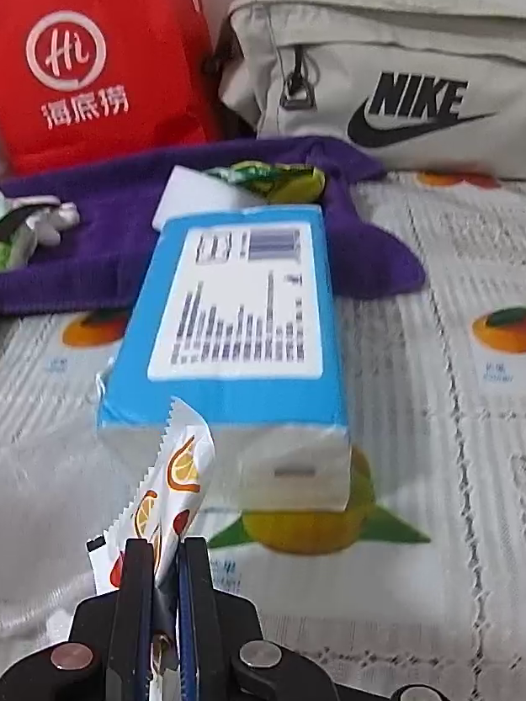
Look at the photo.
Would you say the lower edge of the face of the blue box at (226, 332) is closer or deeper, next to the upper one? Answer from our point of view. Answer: closer
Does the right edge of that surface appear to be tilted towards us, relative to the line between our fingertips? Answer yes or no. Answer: yes
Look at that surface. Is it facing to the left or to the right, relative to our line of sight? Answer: left
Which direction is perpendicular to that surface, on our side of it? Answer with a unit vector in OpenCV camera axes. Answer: [-0.08, -0.74, -0.67]
